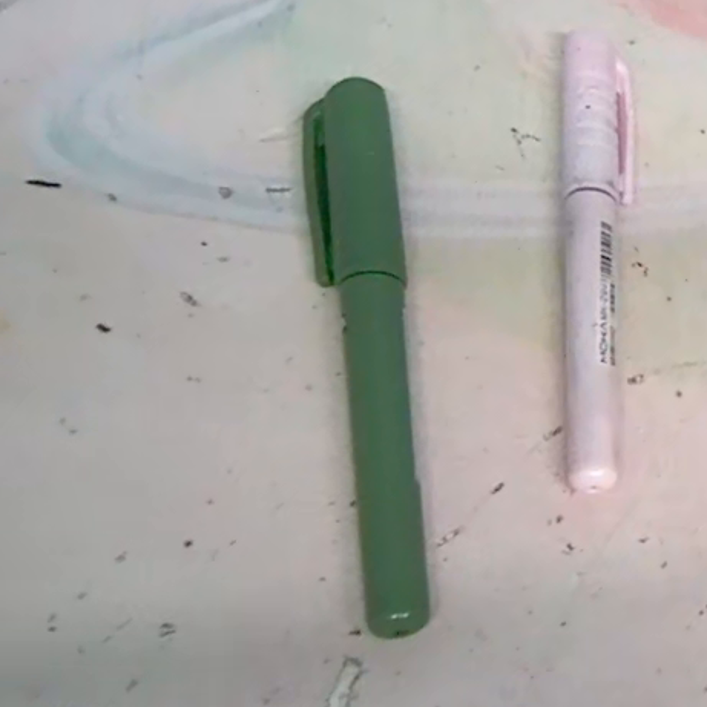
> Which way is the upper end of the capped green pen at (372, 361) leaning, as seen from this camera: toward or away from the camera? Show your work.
Ends: upper (343, 77); lower (401, 637)
Axis, lower to upper (right, down, forward): x=-0.06, y=-0.83, z=0.56
Result: Away
